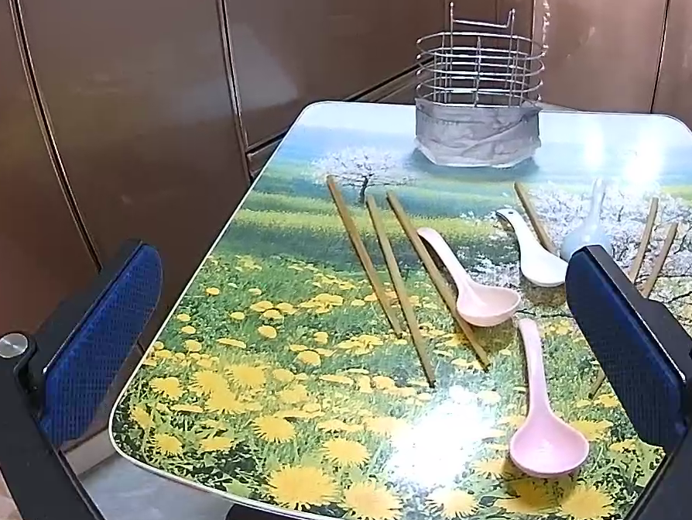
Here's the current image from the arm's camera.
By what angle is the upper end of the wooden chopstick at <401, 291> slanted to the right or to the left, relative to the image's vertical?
To the left by 19°
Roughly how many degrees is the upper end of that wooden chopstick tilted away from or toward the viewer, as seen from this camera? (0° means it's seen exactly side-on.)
Away from the viewer by 45°
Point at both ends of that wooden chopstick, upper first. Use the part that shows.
<368, 194> and <434, 386>
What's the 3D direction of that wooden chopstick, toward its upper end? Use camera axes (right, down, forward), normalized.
(-0.15, -0.66, 0.74)
